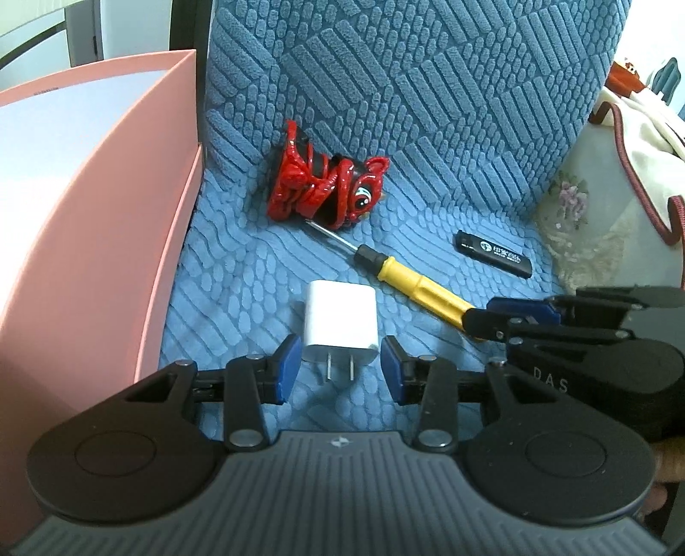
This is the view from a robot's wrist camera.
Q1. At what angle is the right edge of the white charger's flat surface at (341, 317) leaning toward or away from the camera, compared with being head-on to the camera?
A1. 8 deg away.

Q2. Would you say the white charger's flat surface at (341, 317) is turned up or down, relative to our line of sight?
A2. Up.

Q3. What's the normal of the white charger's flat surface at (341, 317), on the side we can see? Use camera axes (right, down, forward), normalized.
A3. x=0.12, y=-0.62, z=-0.77

